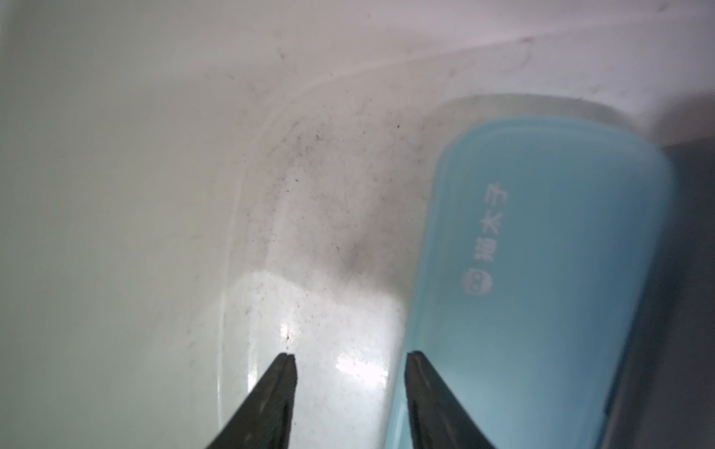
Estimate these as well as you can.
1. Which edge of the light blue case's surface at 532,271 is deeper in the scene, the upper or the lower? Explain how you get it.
Normal (right, down, forward): (-0.20, 0.12, -0.97)
Result: lower
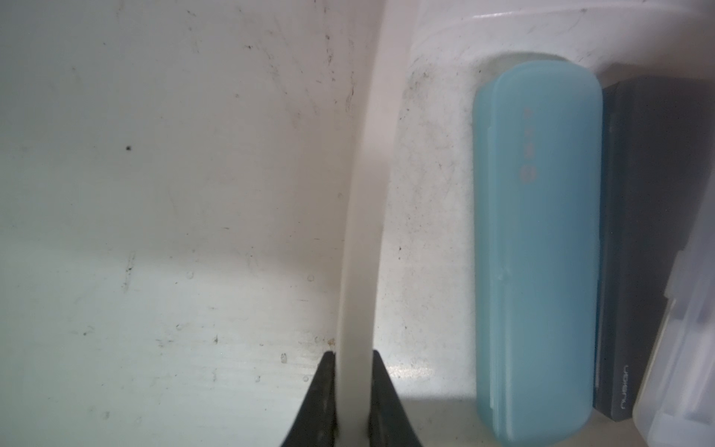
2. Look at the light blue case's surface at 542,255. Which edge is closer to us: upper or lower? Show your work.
Normal (right, down, forward): (0.11, 0.11, -0.99)
Result: upper
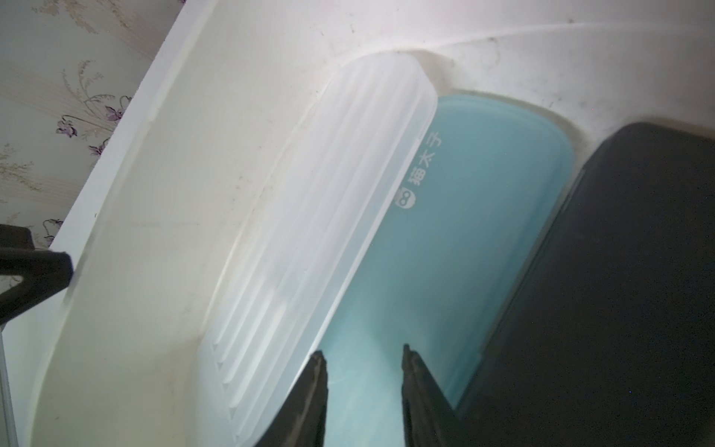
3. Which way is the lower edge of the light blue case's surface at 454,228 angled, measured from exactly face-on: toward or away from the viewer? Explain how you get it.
Normal (right, down, forward): (-0.46, -0.17, -0.87)
Result: toward
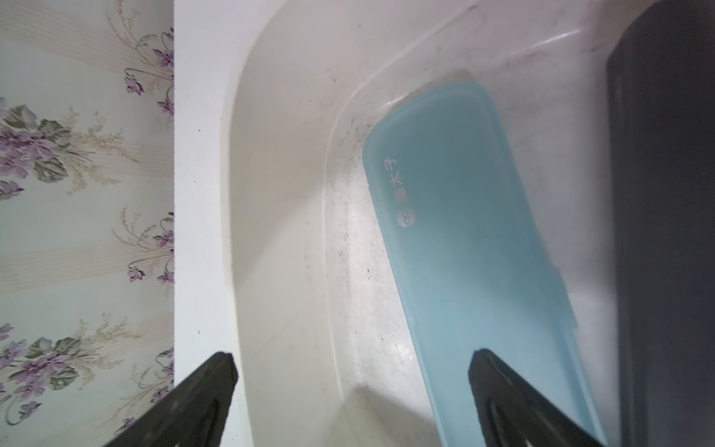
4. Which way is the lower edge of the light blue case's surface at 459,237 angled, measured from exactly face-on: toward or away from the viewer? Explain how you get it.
Normal (right, down, forward): (-0.52, 0.16, -0.84)
Result: away
